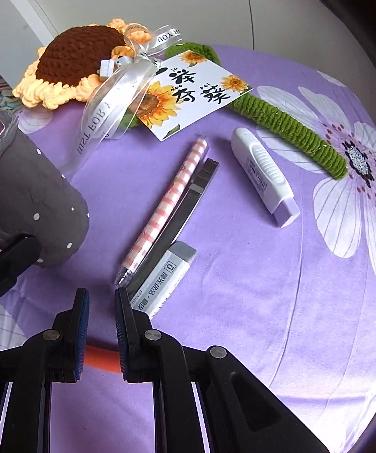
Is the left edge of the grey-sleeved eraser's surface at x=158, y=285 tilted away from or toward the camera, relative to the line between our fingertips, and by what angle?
21 deg away.

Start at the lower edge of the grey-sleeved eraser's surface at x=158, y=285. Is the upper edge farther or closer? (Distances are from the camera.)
Farther.

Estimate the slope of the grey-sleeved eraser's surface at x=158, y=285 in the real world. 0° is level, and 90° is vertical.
1 deg.

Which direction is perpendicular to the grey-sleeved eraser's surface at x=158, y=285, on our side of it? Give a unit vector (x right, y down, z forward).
x=0.00, y=-0.40, z=-0.92

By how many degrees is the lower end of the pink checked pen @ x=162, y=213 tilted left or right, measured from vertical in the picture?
31 deg left.

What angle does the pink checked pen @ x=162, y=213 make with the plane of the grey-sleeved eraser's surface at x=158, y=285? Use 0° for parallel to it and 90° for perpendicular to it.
1 deg.

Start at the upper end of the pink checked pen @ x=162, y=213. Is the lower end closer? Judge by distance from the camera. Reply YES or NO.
YES

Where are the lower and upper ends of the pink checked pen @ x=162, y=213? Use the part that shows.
x=116, y=285 and x=204, y=140

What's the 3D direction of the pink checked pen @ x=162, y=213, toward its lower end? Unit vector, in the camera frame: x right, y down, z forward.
x=-0.47, y=0.82, z=-0.34

